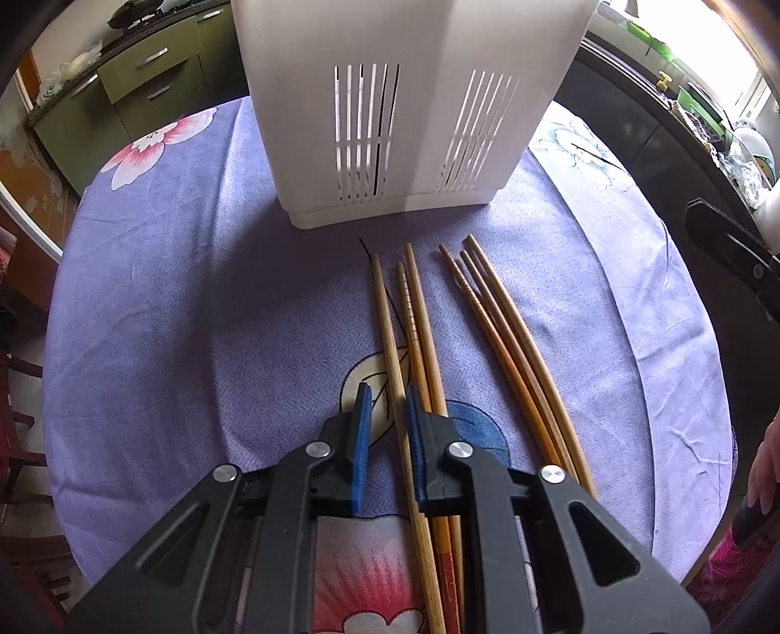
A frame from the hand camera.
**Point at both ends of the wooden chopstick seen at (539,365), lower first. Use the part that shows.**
(592,500) and (466,236)

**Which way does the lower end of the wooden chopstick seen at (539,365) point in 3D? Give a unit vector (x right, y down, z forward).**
x=0.39, y=0.86, z=-0.32

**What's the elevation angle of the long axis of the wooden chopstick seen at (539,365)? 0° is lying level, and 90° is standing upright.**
1 degree.

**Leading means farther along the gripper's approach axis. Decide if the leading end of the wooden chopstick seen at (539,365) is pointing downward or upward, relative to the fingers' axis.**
Upward.

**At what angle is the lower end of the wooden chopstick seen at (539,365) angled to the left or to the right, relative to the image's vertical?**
To the right by 25 degrees.

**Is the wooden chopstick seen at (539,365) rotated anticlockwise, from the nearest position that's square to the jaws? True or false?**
True.

